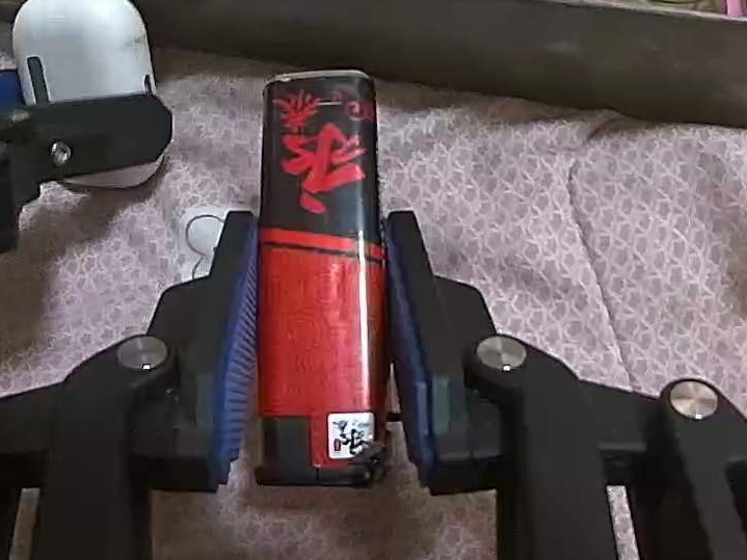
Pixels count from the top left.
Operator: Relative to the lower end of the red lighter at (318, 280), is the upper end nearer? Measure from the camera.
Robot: No.
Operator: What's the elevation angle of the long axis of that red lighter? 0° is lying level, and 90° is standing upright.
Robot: 2°.
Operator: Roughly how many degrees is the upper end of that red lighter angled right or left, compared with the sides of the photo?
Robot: 2° left.
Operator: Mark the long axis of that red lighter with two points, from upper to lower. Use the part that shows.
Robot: (312, 72) and (325, 485)
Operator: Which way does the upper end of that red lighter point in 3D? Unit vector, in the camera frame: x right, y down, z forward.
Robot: x=-0.06, y=-0.97, z=0.24
